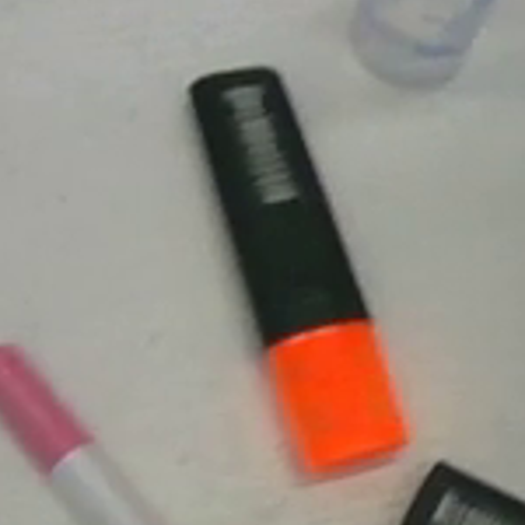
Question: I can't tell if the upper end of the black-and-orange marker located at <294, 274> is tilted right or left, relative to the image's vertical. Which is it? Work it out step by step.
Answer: Ends: upper <226, 71>; lower <358, 466>
Result: Left

